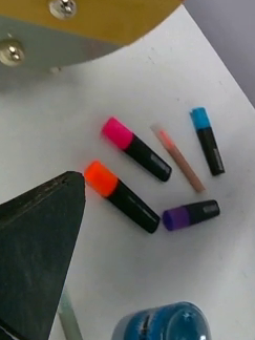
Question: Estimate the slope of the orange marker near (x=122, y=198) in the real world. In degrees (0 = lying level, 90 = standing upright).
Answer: 1°

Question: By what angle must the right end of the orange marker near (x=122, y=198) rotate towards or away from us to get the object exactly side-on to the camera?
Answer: turn it towards us by 22°

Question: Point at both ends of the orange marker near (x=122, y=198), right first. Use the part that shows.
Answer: (x=157, y=228) and (x=87, y=167)

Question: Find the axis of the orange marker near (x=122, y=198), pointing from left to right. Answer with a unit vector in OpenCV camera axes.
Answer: (0.69, 0.64, 0.34)

